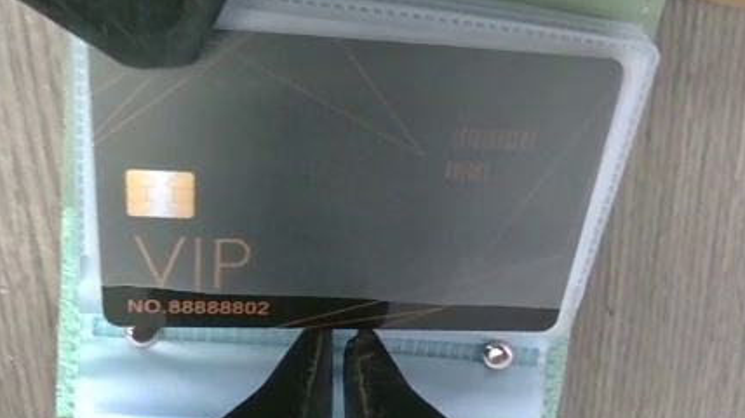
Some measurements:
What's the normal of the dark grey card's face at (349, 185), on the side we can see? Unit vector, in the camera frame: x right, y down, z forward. (0.16, 0.39, -0.90)
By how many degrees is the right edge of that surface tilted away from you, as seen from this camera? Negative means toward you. 8
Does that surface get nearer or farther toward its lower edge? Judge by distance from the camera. farther
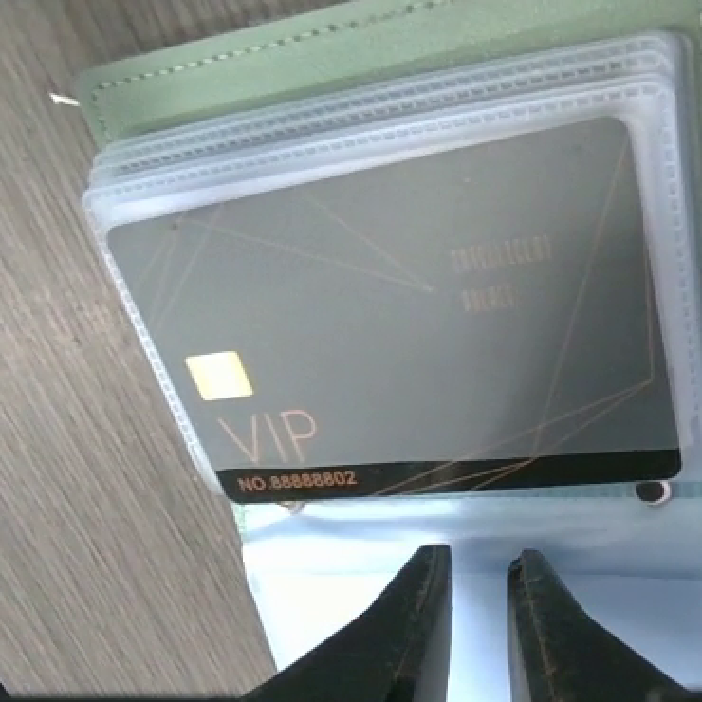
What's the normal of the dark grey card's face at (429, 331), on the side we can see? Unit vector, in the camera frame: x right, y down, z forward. (-0.41, 0.37, -0.83)
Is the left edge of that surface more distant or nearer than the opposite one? more distant
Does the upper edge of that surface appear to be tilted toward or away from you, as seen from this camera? toward
